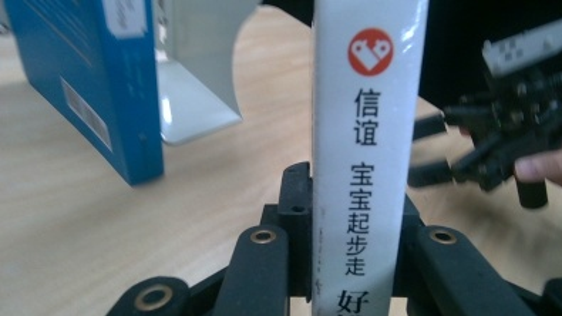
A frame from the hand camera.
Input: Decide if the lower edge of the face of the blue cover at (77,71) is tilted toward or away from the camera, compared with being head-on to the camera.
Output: Away.
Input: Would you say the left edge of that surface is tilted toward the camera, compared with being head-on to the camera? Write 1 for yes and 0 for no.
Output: 0
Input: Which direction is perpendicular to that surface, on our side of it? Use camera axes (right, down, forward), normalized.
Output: [-0.66, 0.39, -0.64]
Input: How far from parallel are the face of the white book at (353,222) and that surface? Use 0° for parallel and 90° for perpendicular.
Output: 38 deg.
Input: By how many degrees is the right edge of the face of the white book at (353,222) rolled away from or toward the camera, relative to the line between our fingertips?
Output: Toward by 3 deg.
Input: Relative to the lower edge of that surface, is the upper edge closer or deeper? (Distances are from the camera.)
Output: Closer.
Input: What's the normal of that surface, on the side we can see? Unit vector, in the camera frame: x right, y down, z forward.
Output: [-0.12, 0.26, -0.96]
